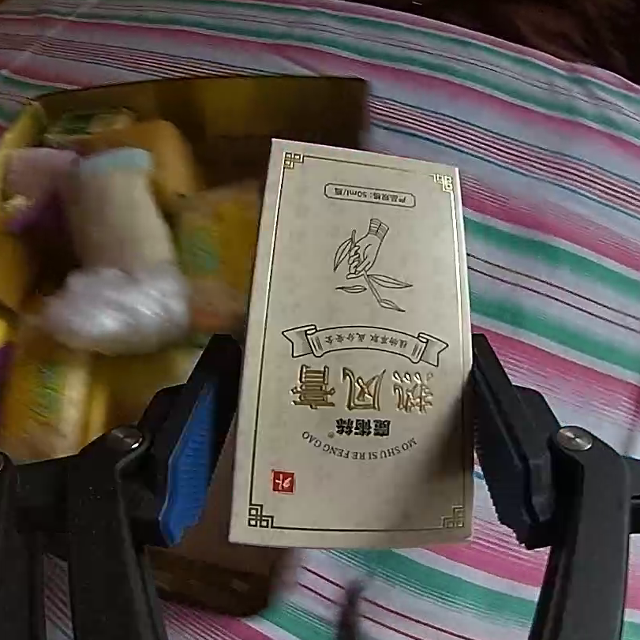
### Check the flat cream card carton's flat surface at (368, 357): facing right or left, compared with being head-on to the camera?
Right

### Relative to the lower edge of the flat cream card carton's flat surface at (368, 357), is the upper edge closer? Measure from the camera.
No

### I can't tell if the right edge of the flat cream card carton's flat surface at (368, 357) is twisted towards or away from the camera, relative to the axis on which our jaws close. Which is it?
Away from the camera

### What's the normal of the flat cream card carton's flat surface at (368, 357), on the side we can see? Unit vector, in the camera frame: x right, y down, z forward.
x=0.12, y=-0.25, z=-0.96

